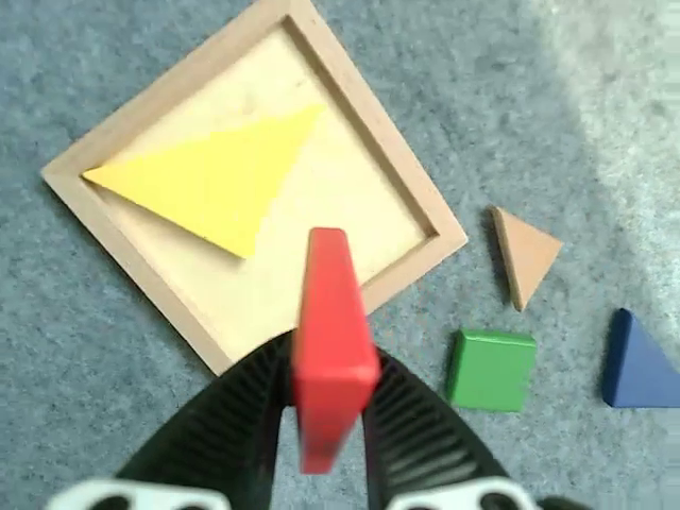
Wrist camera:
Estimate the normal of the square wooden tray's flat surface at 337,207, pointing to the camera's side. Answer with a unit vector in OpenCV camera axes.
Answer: [0.08, 0.22, -0.97]
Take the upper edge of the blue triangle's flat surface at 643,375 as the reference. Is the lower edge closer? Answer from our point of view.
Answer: Nope.
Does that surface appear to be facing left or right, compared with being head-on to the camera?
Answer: Right.
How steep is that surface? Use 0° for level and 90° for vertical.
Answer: 2 degrees.
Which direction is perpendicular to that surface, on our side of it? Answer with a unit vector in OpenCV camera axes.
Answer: [0.11, 0.23, -0.97]
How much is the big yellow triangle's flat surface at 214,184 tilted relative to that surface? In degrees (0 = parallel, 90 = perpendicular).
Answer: 1 degree.
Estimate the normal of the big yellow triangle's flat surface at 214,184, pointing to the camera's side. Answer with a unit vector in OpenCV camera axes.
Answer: [0.10, 0.22, -0.97]
